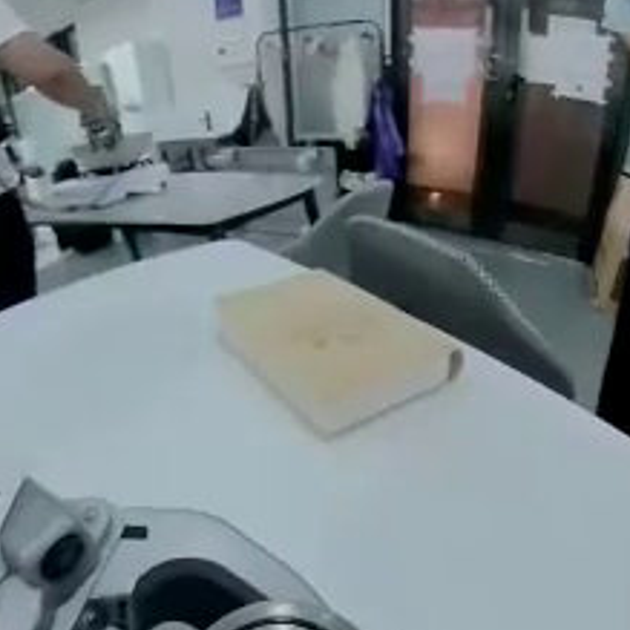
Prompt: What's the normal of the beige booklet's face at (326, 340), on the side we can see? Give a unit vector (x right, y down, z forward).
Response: x=-0.01, y=-0.89, z=-0.46

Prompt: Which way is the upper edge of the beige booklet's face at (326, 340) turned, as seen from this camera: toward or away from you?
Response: Away.

